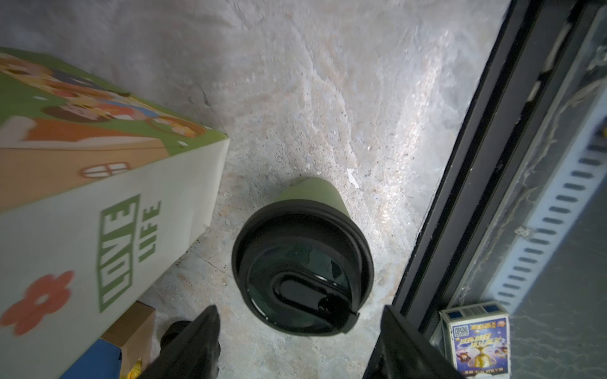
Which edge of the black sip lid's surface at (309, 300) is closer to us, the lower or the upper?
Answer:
upper
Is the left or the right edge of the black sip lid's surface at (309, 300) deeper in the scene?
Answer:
left
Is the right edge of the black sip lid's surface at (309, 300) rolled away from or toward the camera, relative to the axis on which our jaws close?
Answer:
toward
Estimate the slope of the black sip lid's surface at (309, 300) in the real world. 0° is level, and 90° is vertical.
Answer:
3 deg
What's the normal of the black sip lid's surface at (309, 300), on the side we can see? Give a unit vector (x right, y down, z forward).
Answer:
x=-0.16, y=0.31, z=-0.94
